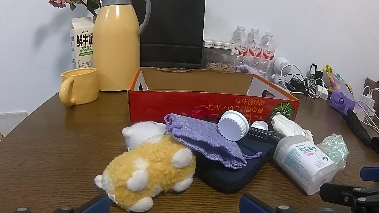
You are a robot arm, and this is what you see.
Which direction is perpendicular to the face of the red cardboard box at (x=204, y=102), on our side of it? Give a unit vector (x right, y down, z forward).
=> x=0.15, y=0.37, z=-0.91
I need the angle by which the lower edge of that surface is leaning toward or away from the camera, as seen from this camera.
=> 22° away.
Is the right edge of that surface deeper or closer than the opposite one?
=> Deeper.
